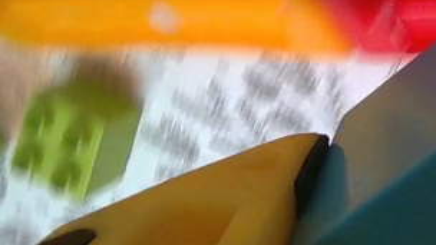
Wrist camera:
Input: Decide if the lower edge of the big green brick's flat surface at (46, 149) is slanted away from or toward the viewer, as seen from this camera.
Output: Away.
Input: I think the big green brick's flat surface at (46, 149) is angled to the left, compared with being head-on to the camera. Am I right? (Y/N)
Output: Y
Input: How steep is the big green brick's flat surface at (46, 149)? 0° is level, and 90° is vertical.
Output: 3 degrees.
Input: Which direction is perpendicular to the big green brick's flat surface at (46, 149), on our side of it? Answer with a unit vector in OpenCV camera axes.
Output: (-0.51, 0.31, -0.80)
